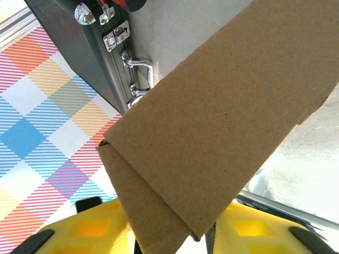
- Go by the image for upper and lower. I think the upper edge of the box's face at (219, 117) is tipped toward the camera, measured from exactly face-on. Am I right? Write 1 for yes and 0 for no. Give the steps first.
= Normal (right, down, forward): (0.05, -0.28, -0.96)
Result: 0
